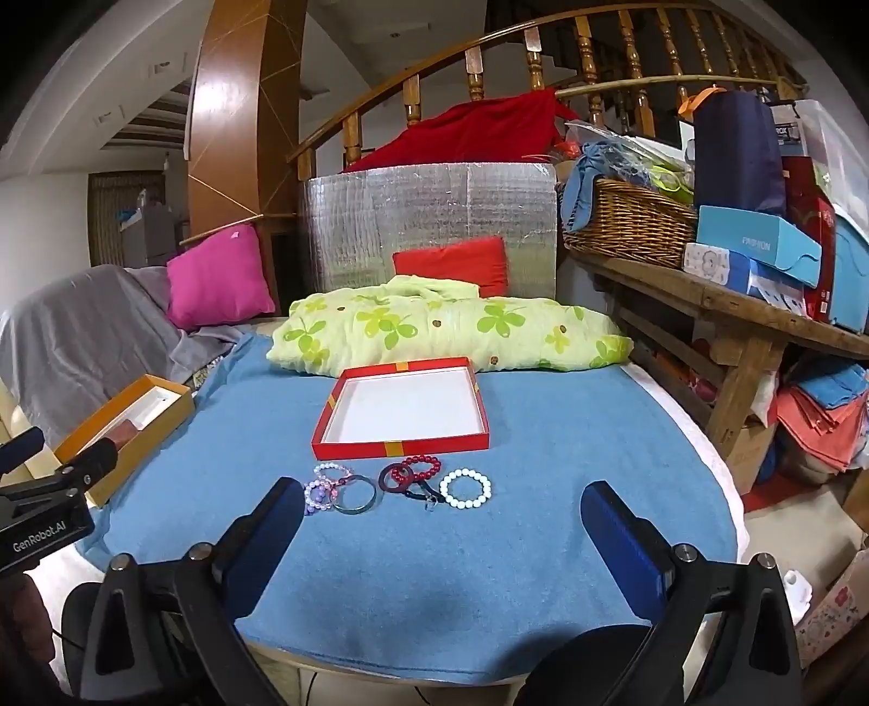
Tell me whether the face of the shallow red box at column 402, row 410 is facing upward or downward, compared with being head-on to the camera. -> Upward
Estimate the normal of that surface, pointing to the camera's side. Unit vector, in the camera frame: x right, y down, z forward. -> [-0.07, -0.92, -0.39]
